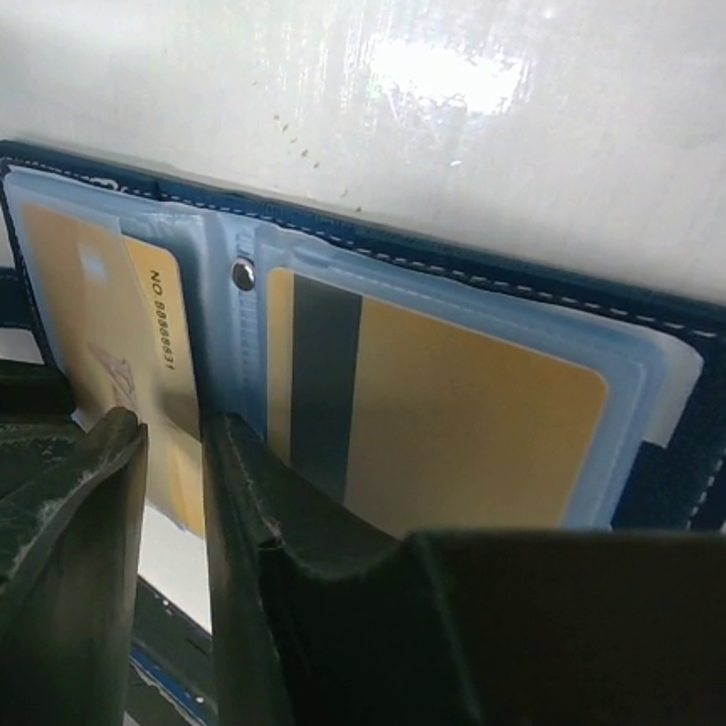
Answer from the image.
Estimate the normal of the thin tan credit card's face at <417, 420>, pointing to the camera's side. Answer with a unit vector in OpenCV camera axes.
[-0.47, 0.50, -0.73]
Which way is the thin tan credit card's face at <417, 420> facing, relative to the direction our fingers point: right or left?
Left.
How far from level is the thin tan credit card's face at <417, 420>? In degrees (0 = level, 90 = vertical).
1°.
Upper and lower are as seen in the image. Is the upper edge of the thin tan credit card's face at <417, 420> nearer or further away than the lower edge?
Nearer.
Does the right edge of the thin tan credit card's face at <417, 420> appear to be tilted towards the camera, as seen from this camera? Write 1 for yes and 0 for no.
1
